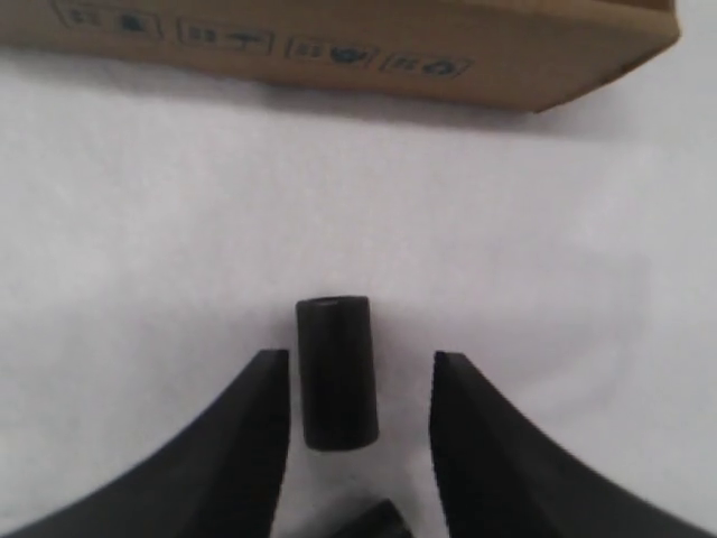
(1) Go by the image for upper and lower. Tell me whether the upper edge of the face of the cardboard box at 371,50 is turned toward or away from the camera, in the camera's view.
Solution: toward
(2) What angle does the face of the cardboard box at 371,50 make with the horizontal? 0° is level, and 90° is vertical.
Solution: 89 degrees
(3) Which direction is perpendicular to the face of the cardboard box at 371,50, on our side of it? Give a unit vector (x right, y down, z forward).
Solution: [-0.06, 1.00, -0.04]
